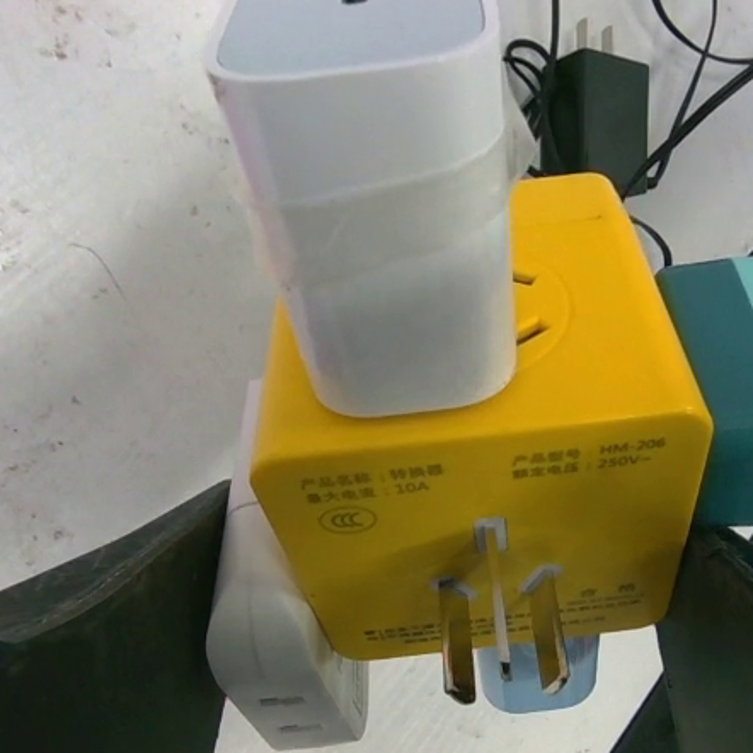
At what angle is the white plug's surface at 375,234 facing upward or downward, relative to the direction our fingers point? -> 5° up
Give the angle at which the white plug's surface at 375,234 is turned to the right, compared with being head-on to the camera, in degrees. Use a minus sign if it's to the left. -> 3
